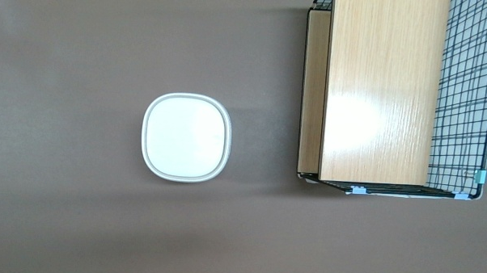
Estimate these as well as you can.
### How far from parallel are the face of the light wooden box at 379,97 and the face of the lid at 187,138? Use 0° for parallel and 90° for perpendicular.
1°.

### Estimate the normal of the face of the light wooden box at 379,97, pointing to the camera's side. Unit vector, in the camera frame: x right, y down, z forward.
x=0.06, y=-0.06, z=-1.00

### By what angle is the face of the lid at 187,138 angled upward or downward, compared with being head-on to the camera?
Up by 3°.

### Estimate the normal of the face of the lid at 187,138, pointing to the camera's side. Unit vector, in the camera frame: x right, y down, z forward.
x=0.07, y=-0.06, z=-1.00

